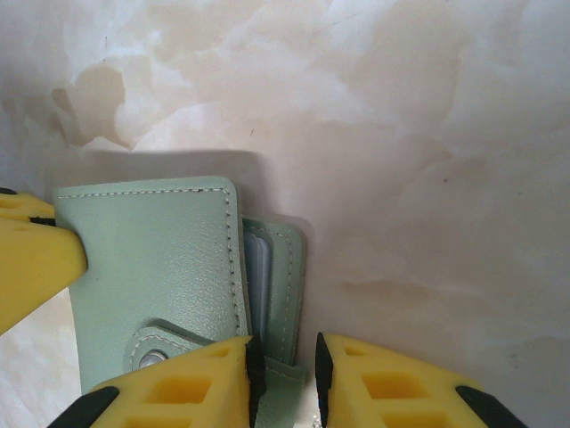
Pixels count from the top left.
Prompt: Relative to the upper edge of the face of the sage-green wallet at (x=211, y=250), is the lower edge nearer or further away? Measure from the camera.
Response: Further away.

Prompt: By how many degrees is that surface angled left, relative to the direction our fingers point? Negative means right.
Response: 21

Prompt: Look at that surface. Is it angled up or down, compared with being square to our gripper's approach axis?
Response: Up.

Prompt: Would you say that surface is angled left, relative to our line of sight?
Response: Yes.

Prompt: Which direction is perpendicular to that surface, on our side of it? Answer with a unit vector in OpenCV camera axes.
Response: x=-0.34, y=0.22, z=-0.91

